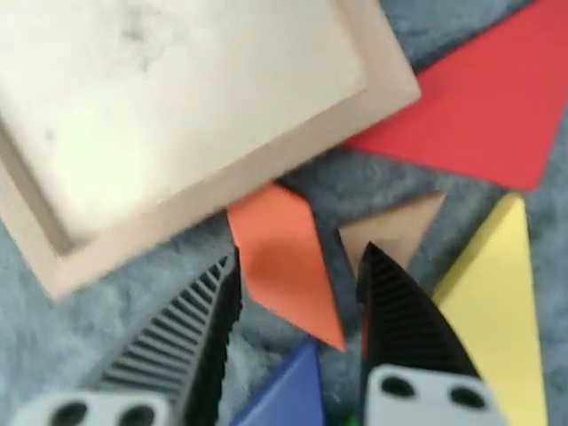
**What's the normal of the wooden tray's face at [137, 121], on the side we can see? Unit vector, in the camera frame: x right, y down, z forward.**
x=-0.04, y=0.14, z=-0.99

